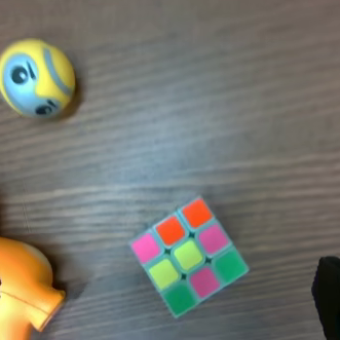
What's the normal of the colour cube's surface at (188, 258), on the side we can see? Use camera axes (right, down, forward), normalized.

x=-0.02, y=-0.06, z=-1.00

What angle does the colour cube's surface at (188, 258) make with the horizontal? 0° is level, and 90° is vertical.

0°

